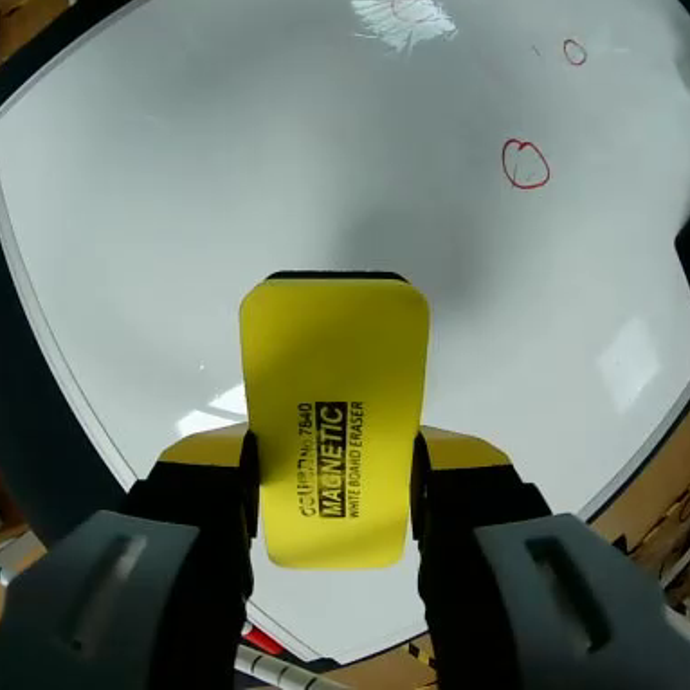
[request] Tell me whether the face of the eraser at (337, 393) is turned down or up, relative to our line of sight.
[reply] Down
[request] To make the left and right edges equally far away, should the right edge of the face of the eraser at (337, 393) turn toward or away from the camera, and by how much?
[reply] 0°
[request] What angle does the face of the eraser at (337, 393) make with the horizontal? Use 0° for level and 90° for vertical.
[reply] 7°
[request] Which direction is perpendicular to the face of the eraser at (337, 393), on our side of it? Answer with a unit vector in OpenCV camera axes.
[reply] x=0.03, y=0.22, z=-0.98
